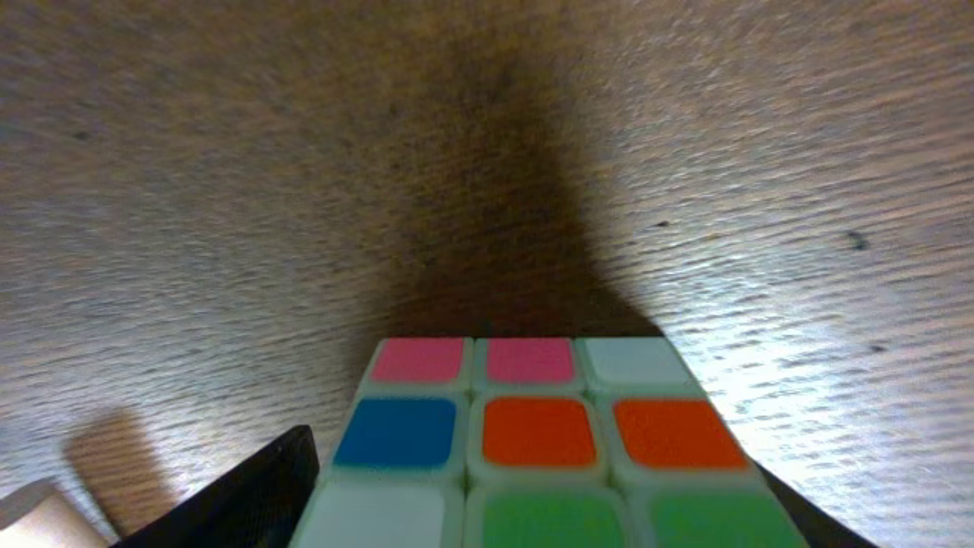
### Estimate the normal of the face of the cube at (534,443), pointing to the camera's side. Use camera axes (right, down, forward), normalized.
[0.02, -0.89, -0.45]

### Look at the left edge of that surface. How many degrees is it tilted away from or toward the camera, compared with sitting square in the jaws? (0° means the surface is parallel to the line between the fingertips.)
toward by 1 degree

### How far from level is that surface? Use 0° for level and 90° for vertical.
85 degrees

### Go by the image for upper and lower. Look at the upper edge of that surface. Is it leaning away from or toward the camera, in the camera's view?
away

